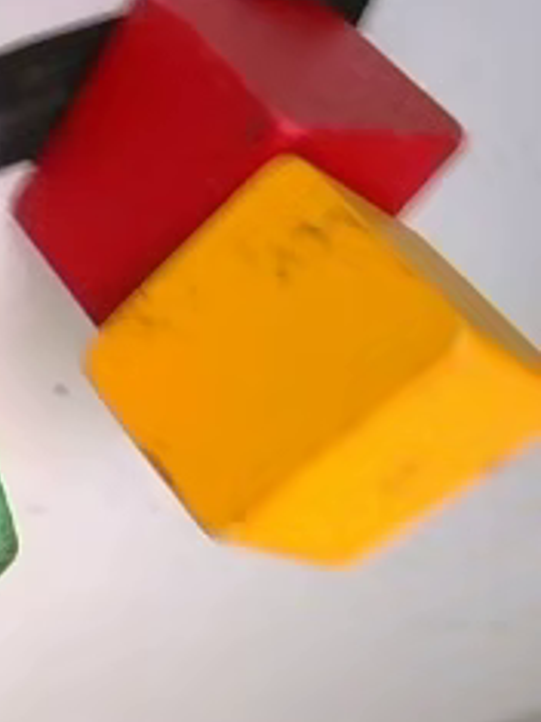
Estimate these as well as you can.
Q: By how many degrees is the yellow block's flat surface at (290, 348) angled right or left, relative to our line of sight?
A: Left by 25 degrees
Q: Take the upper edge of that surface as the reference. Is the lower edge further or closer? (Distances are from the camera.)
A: Closer
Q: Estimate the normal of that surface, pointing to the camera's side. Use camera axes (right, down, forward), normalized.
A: x=-0.42, y=-0.19, z=-0.89
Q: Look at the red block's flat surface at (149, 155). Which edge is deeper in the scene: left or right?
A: The left edge
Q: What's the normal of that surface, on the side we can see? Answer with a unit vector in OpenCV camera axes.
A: x=-0.67, y=-0.01, z=-0.74
